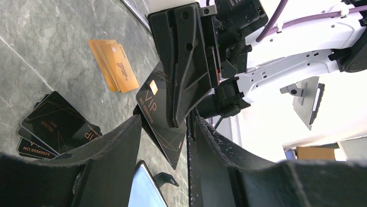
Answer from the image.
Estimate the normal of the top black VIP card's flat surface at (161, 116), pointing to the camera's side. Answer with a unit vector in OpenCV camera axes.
(0.93, -0.07, -0.35)
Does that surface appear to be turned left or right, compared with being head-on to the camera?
Right
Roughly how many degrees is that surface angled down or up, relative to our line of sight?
6° up
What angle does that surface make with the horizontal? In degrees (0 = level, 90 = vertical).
15°
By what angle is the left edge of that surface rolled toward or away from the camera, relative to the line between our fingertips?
67° toward the camera
